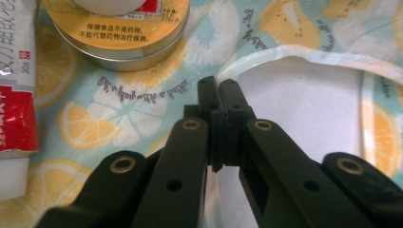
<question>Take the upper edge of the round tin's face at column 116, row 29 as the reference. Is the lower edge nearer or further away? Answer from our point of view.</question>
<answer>Nearer</answer>
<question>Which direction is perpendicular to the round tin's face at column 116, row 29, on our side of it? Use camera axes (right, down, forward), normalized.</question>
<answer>[0.16, -0.25, -0.96]</answer>
